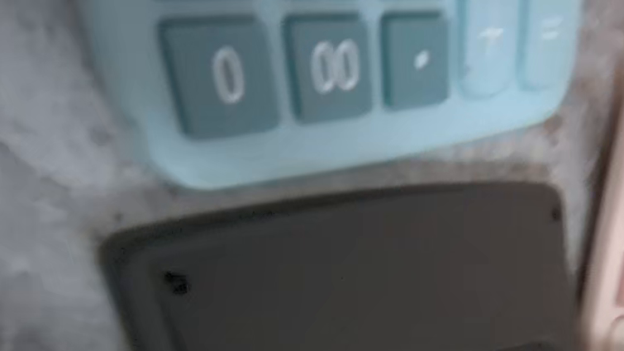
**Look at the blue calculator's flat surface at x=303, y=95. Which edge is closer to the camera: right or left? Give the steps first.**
Normal (right, down, forward): x=0.54, y=0.13, z=-0.83
Result: Left

